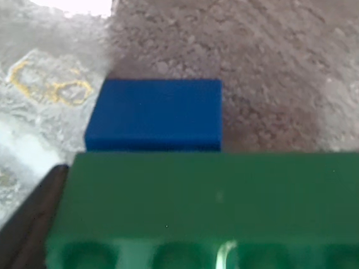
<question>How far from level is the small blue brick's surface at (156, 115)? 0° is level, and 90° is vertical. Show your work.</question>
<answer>Normal (right, down, forward): [-0.05, -0.66, -0.75]
Up: [-0.07, 0.70, -0.71]
Result: 86 deg</answer>
